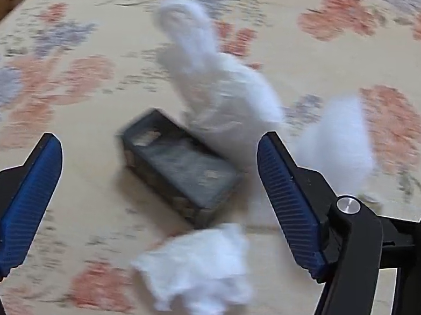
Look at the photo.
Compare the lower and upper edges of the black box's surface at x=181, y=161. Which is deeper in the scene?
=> The upper edge
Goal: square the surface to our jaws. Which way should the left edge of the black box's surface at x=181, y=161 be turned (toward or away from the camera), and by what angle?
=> Turn it 2 deg toward the camera
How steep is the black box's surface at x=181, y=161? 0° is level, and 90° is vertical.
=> 1 deg
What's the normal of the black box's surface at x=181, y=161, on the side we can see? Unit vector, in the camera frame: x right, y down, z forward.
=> x=0.08, y=-0.53, z=-0.84
